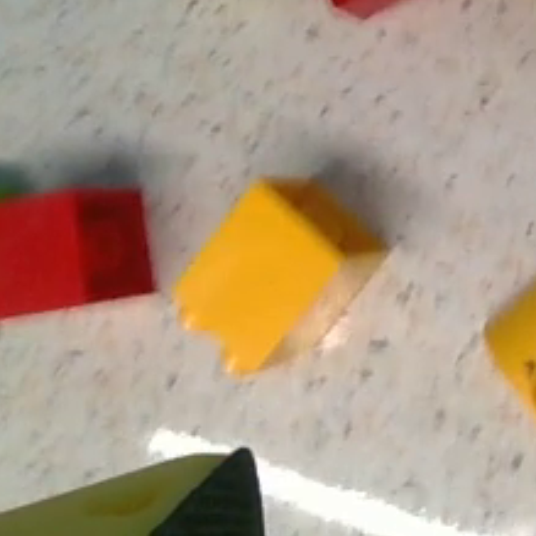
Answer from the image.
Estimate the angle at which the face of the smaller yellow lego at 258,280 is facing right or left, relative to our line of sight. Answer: left by 29°
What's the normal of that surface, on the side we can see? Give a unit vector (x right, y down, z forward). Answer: (-0.47, 0.06, -0.88)
